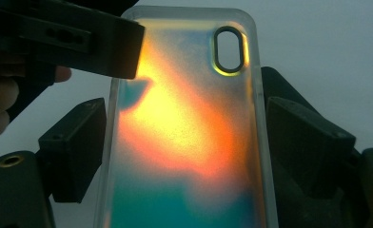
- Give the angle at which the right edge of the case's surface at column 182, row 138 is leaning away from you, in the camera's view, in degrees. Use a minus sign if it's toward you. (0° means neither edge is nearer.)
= 2
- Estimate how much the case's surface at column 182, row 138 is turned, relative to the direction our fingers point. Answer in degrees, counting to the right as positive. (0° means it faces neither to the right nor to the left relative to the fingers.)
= -2
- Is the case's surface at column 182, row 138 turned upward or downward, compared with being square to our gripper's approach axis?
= Upward
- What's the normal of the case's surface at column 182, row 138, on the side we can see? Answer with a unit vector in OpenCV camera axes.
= x=0.05, y=-0.25, z=-0.97
